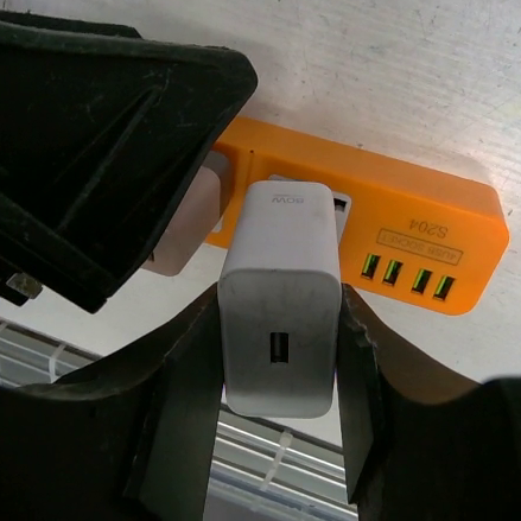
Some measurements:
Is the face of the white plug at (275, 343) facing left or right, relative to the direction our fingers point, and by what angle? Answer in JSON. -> {"direction": "none", "degrees": 0}
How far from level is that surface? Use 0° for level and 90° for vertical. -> 14°.
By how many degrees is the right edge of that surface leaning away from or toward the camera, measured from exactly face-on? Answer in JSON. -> {"direction": "toward", "degrees": 4}
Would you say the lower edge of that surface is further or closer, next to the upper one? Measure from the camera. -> Further.
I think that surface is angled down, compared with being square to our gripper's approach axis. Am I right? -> No.
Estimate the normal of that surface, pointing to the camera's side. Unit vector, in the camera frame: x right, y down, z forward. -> [-0.08, 0.44, -0.90]
